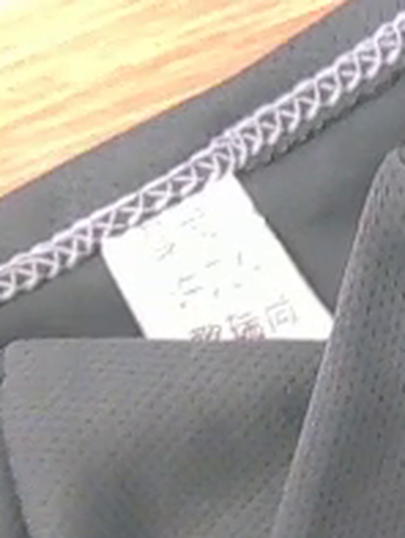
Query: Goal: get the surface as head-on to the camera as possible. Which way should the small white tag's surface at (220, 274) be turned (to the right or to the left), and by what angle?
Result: Turn it right by 23 deg.
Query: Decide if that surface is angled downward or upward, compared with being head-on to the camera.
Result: Up.
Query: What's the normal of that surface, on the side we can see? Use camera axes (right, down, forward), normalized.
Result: [-0.40, -0.13, -0.91]
